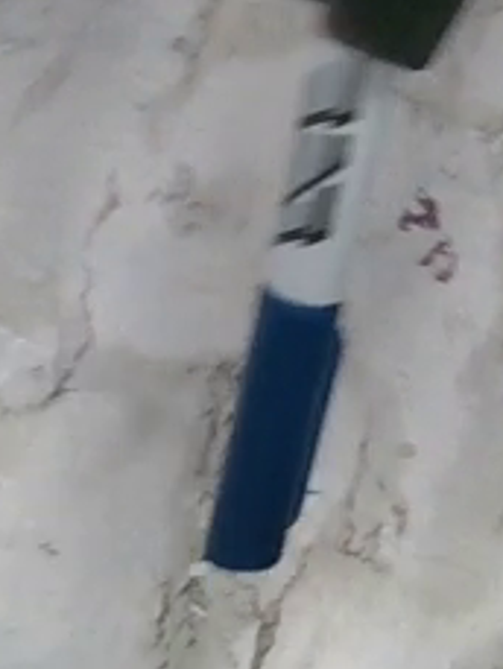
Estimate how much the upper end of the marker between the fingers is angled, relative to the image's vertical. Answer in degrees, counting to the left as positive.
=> -11
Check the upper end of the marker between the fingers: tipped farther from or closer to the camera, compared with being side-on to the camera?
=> closer to the camera
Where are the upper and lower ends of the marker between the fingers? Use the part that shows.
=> (x=350, y=54) and (x=249, y=574)
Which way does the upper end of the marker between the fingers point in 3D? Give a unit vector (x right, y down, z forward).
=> (0.15, -0.89, -0.44)
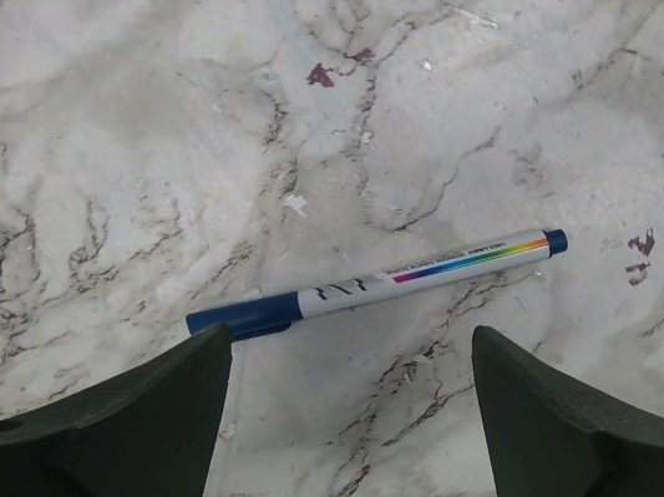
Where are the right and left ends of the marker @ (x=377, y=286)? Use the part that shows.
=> (x=566, y=237) and (x=189, y=334)
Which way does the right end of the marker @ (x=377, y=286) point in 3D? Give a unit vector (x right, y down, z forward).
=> (0.97, -0.25, -0.05)
